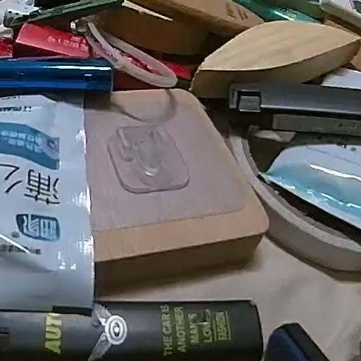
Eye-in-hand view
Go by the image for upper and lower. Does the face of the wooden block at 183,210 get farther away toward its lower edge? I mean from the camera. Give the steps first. Normal (right, down, forward): [0.21, -0.68, -0.70]
Result: no
